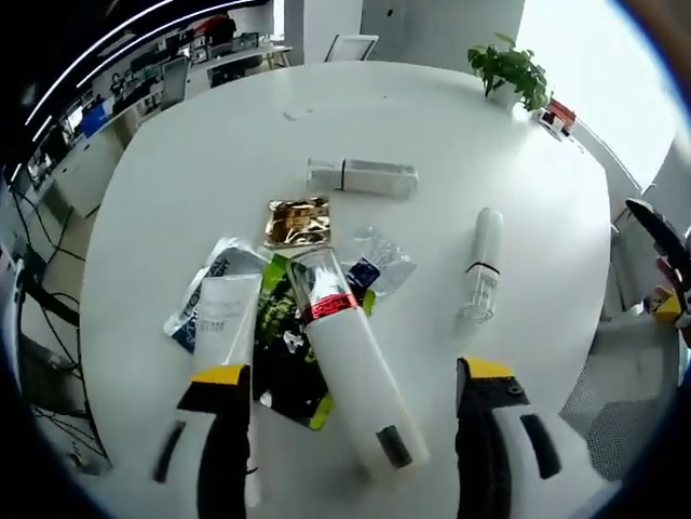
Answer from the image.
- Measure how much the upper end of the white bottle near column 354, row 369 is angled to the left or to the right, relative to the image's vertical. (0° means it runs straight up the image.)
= 24° to the left
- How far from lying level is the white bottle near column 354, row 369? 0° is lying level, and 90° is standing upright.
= 0°
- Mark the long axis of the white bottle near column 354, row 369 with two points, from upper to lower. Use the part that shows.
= column 306, row 252 and column 409, row 479
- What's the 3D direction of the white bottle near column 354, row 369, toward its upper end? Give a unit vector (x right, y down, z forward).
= (-0.38, -0.79, 0.47)
